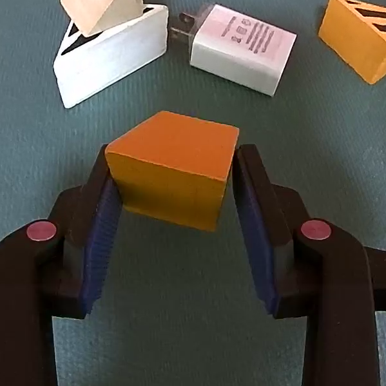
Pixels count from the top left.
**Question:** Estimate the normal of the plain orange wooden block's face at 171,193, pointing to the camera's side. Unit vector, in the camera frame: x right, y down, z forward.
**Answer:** (-0.18, 0.77, -0.61)

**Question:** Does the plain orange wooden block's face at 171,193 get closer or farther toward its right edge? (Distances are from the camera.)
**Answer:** Closer

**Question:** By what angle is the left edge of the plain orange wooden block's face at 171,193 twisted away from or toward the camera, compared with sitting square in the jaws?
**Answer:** 12° away from the camera

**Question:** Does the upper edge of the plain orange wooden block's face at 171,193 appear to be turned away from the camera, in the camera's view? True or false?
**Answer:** False

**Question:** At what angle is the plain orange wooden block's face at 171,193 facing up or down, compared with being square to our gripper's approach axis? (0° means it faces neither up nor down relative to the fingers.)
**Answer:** 16° down

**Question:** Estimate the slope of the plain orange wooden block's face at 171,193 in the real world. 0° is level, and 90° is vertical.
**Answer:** 76°

